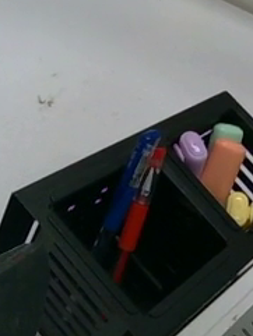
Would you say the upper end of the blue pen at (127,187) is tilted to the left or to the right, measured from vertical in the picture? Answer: to the right
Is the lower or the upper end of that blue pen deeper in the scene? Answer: the lower end
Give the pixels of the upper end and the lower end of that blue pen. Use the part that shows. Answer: (152,128) and (102,247)
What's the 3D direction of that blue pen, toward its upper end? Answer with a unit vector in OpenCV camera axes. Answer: [0.36, -0.88, -0.29]
